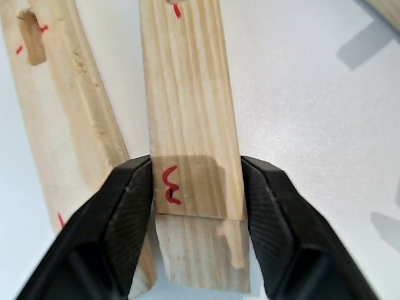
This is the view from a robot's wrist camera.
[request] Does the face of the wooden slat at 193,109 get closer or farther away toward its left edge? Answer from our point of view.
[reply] Farther away
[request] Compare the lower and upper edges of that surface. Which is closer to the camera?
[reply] Lower
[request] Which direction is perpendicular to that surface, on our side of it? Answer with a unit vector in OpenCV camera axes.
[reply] x=-0.15, y=-0.11, z=-0.98
